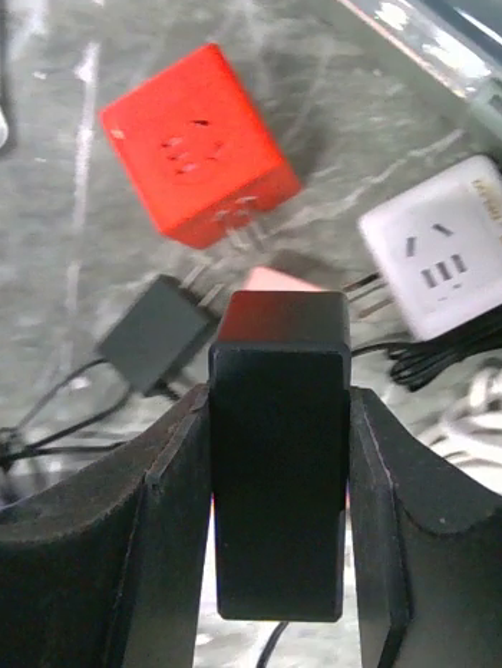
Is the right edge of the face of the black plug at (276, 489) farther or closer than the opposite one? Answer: Closer
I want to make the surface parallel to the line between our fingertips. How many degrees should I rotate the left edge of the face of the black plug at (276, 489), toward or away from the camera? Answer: Turn it 4° toward the camera
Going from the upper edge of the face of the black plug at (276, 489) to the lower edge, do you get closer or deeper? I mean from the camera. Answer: Deeper
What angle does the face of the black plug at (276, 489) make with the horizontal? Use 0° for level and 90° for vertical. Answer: 15°
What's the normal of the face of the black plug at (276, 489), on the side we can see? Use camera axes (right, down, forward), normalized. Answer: [-0.17, 0.27, -0.95]
